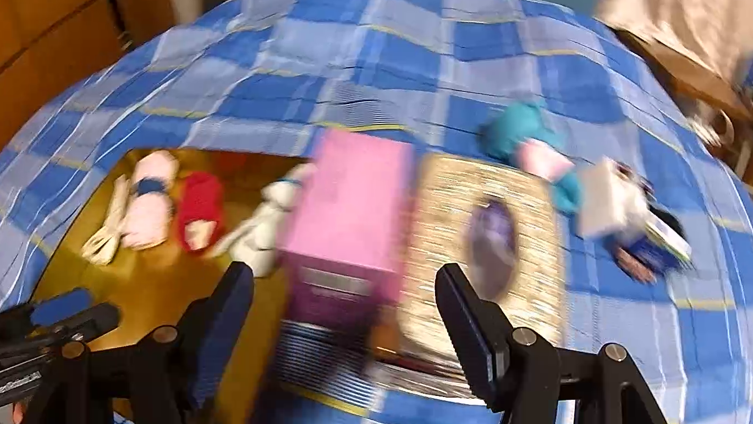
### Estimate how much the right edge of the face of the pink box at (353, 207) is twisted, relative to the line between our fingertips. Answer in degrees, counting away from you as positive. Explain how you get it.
Normal (right, down, forward): x=0.12, y=-0.60, z=-0.79
Line between the fingertips: x=1.00, y=0.00, z=0.10
Result: 3

